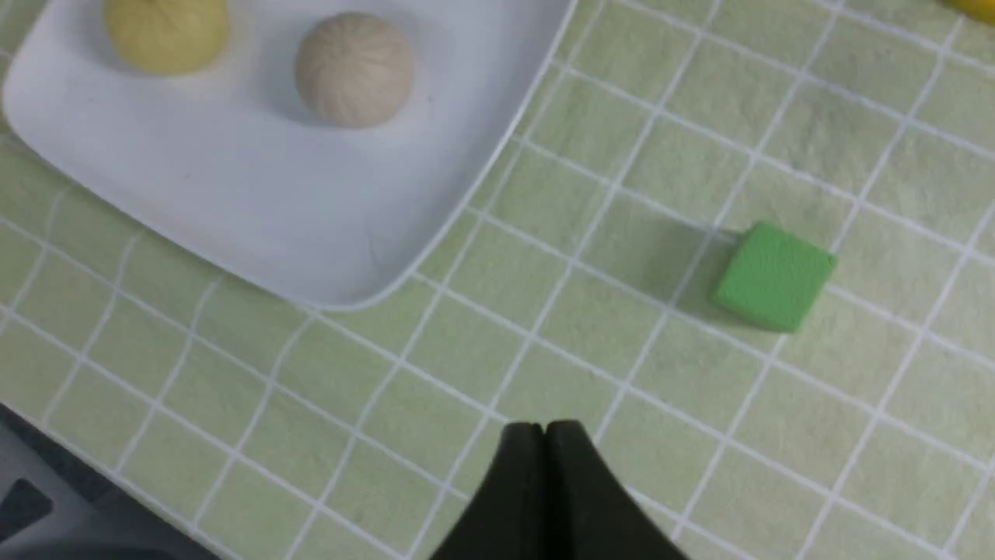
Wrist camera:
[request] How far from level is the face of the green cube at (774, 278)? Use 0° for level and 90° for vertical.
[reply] 1°
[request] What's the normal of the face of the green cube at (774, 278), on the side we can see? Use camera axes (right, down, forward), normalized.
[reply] x=-0.17, y=-0.12, z=-0.98
